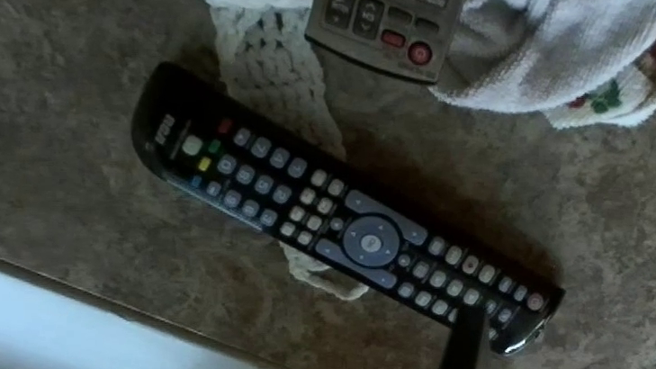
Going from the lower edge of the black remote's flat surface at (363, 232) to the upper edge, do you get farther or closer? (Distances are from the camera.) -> Closer.
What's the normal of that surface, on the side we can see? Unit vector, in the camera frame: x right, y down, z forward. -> x=-0.13, y=0.33, z=-0.93
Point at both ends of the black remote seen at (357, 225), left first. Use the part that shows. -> (128, 111) and (549, 321)
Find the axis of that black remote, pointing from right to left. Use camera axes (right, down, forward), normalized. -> x=-0.88, y=-0.47, z=-0.04
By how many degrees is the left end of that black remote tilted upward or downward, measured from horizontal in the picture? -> 27 degrees upward.
